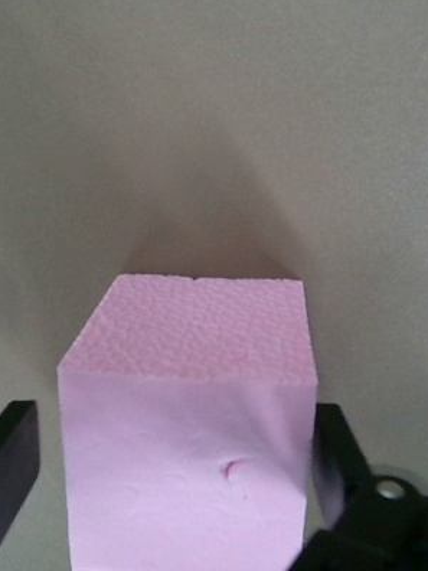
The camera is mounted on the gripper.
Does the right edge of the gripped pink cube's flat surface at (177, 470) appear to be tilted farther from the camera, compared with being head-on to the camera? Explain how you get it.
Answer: Normal (right, down, forward): [-0.08, 0.36, -0.93]
Result: No
